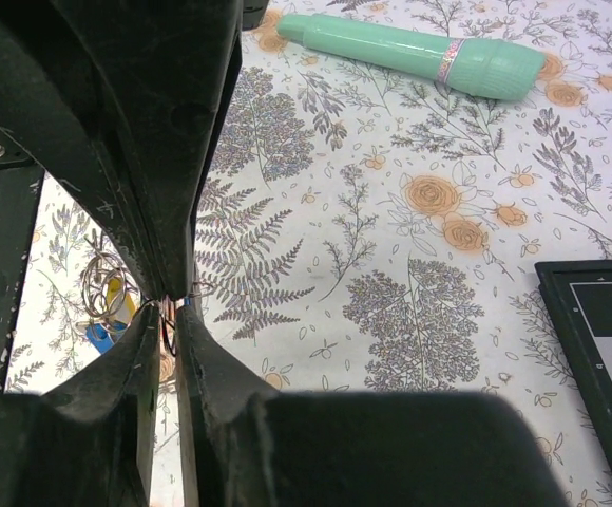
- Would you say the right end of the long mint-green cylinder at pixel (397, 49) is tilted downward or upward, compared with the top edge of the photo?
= down
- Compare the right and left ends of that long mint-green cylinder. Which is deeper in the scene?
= the left end
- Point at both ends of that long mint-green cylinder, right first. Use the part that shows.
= (534, 82) and (279, 20)
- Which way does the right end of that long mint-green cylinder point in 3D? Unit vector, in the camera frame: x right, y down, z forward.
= [0.85, 0.46, -0.27]
